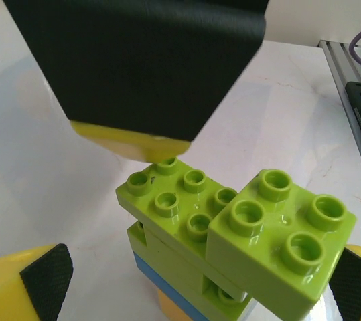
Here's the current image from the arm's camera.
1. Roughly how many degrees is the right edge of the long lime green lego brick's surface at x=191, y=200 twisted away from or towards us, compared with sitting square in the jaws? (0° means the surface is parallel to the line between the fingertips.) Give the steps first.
Normal (right, down, forward): x=-0.10, y=-0.70, z=-0.71
Line between the fingertips: x=1.00, y=-0.02, z=-0.07
Result: towards by 2°
